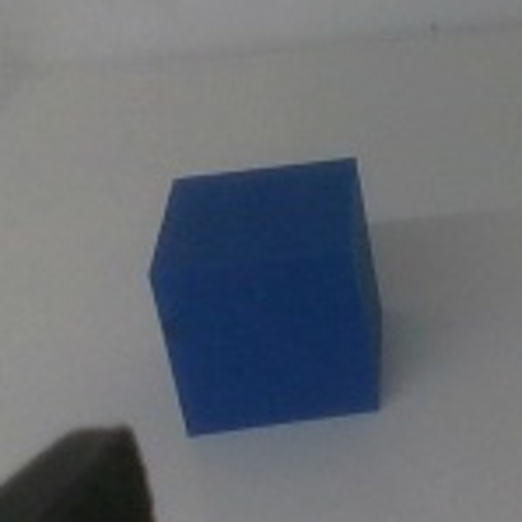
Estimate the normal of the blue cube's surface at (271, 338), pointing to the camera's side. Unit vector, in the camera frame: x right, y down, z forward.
[-0.04, 0.54, -0.84]

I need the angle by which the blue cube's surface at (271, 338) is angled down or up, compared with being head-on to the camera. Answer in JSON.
{"direction": "down", "degrees": 36}

